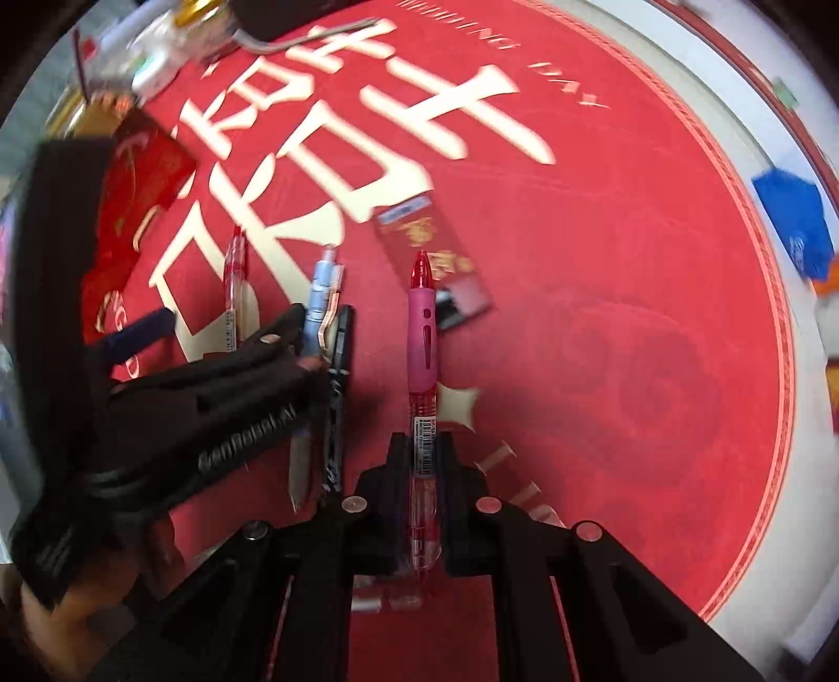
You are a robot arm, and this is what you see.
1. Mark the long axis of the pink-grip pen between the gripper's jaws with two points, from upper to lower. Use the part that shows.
(419,250) and (425,577)
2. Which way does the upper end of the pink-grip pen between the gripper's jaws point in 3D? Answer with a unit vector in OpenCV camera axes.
x=-0.02, y=-0.99, z=0.16
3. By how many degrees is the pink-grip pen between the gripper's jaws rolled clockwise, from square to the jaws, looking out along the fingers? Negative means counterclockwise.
-1
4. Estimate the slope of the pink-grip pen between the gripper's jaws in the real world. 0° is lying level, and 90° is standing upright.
2°
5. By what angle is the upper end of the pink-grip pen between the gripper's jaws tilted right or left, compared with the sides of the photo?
1° left
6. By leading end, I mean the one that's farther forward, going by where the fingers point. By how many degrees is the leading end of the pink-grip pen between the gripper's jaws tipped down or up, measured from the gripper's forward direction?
69° up
